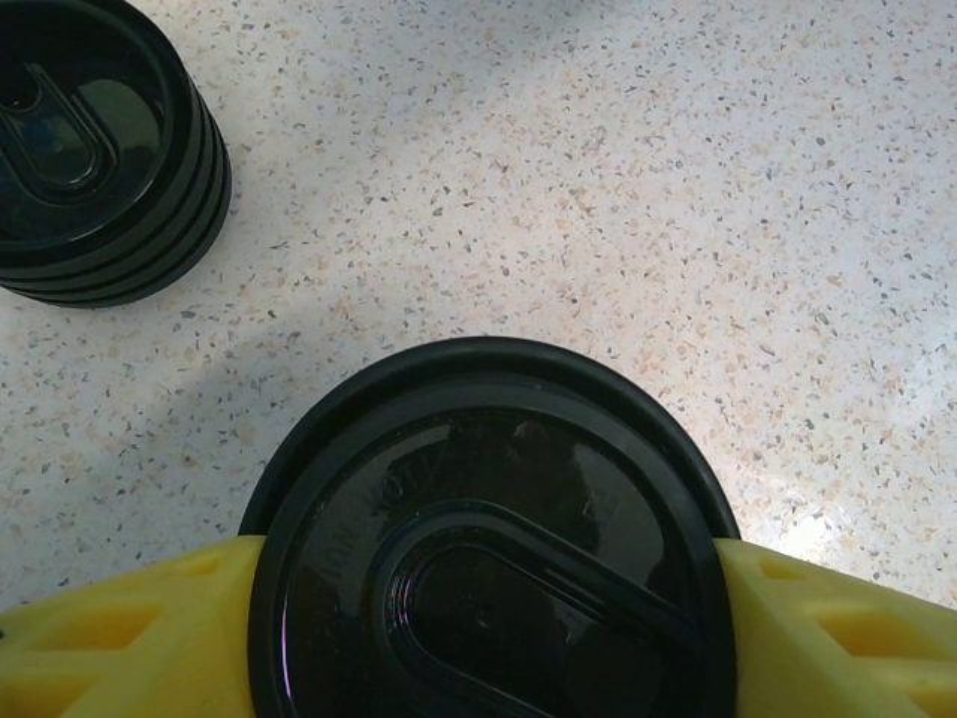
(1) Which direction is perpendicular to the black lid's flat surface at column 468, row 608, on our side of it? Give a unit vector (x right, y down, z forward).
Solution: x=0.04, y=-0.23, z=-0.97
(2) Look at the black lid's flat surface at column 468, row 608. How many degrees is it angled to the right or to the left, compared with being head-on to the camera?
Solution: 1 degree to the right
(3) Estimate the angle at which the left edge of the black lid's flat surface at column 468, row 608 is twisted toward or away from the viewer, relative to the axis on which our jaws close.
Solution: 3 degrees toward the viewer
